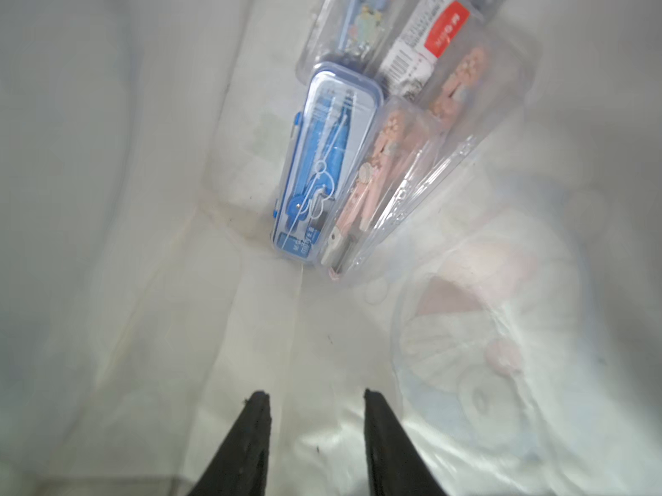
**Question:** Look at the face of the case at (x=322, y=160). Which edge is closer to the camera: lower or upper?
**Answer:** upper

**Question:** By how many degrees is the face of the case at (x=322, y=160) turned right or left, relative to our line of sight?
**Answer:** left by 11°

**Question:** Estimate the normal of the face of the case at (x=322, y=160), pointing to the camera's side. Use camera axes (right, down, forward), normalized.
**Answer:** [-0.15, 0.63, -0.76]

